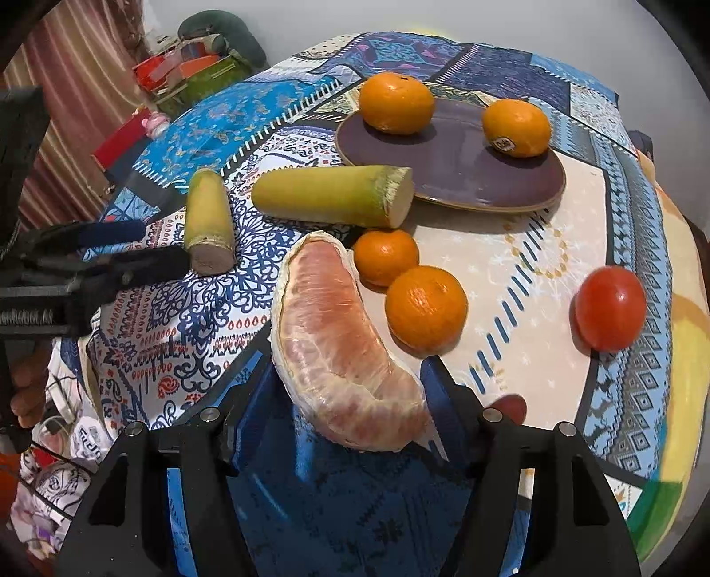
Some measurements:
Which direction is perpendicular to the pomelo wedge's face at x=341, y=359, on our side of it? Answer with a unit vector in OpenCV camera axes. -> x=0.25, y=-0.52, z=-0.81
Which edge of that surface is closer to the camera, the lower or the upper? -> Lower
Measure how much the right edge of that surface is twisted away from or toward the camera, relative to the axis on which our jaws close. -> 13 deg away
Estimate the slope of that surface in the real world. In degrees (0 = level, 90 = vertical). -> 18 deg
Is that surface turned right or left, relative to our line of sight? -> Right
